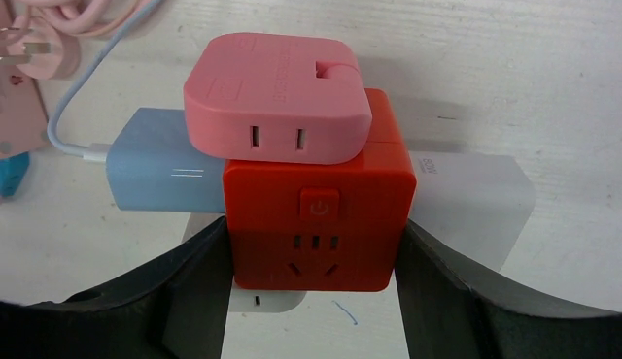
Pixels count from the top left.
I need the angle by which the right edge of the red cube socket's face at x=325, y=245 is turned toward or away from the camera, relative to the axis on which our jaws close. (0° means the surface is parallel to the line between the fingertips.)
away by 1 degree
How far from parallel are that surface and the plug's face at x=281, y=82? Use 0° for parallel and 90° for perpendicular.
84 degrees
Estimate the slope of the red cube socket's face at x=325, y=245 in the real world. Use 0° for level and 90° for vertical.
20 degrees
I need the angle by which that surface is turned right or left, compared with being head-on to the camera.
right by 3 degrees
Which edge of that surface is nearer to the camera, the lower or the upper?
upper
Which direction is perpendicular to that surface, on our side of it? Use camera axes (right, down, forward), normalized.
x=0.01, y=0.57, z=-0.82
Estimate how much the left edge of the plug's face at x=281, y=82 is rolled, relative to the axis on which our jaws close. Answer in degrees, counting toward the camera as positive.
5
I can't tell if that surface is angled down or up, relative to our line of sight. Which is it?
up
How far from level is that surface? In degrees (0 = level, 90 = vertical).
70 degrees
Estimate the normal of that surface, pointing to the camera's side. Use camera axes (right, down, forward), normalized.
x=0.08, y=-0.76, z=-0.65
